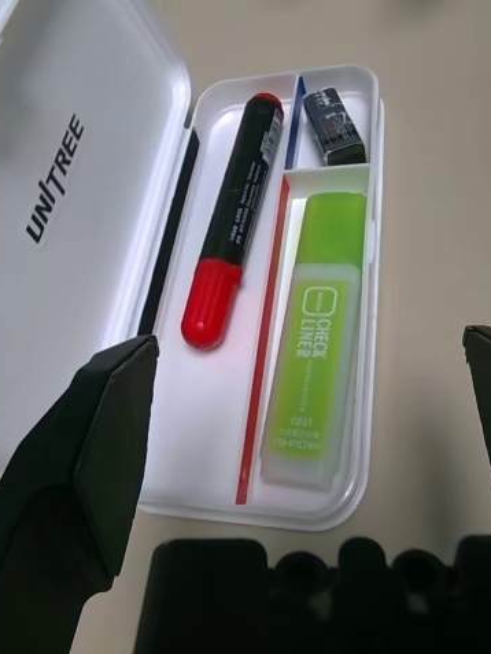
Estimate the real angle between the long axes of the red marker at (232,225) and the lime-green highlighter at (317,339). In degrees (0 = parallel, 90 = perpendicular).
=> 3 deg.
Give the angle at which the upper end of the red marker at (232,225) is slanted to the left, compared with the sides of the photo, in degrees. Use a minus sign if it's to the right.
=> -16
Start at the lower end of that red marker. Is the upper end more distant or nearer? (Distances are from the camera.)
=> More distant.
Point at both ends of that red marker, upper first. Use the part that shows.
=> (269,93) and (198,348)
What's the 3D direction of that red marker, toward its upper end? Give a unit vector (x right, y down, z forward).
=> [0.22, -0.89, 0.39]
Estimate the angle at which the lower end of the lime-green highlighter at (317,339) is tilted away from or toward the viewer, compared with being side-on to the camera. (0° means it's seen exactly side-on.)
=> Toward the viewer by 27 deg.
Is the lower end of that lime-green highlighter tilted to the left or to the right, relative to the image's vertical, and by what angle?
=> To the left by 8 deg.
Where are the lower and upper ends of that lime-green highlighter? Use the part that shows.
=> (297,486) and (337,191)
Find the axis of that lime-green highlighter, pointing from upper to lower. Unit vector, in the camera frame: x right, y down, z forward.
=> [-0.18, 0.89, -0.42]
